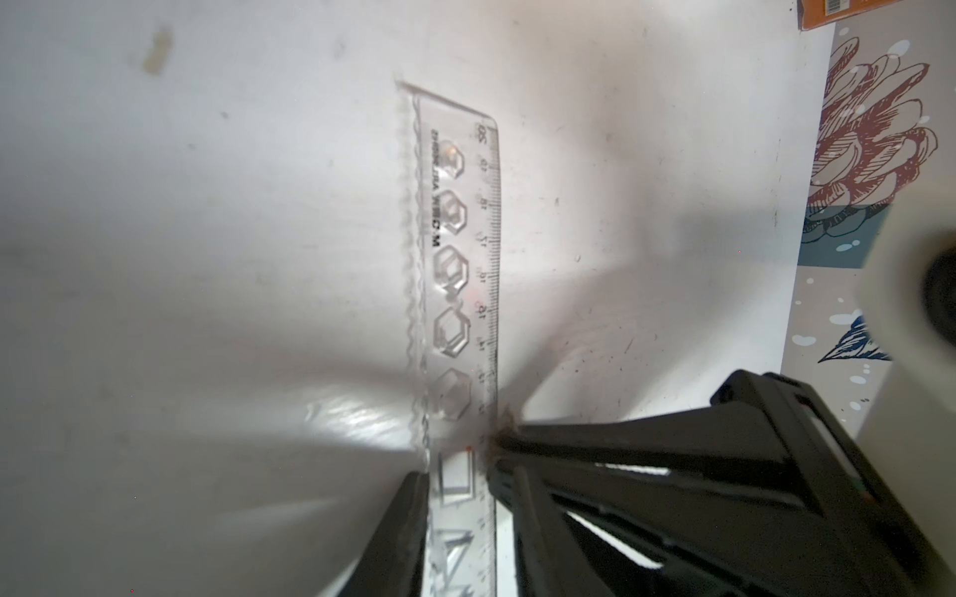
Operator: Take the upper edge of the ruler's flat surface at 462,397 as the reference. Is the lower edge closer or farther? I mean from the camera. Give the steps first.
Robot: Normal (right, down, forward): (0.60, 0.13, -0.79)
Result: farther
